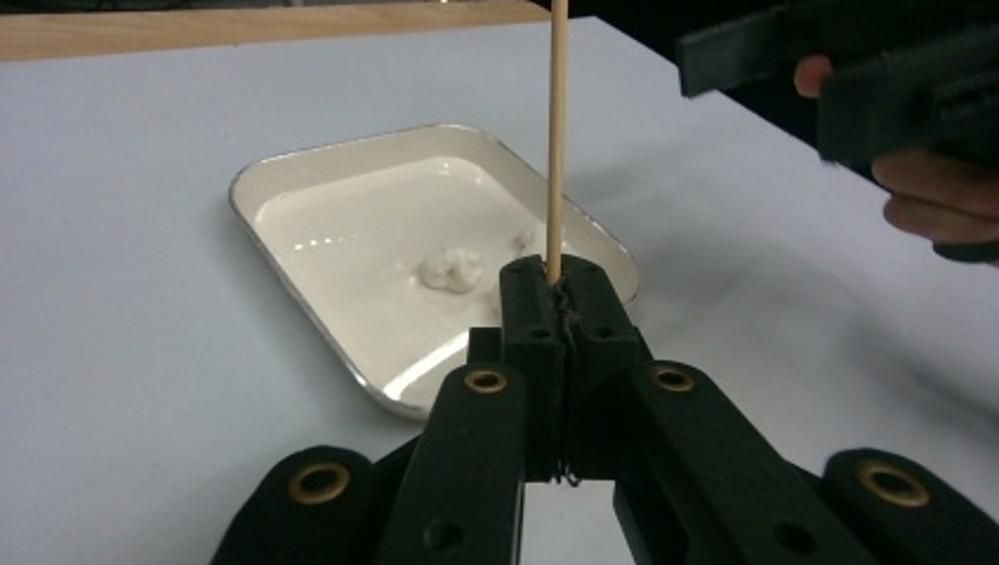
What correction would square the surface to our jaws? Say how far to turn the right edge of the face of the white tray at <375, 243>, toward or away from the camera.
turn it toward the camera by 15°
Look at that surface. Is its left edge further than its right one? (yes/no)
no
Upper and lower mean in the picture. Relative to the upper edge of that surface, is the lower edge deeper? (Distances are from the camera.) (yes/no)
no
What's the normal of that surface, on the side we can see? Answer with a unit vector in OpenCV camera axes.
(0.27, -0.67, -0.70)
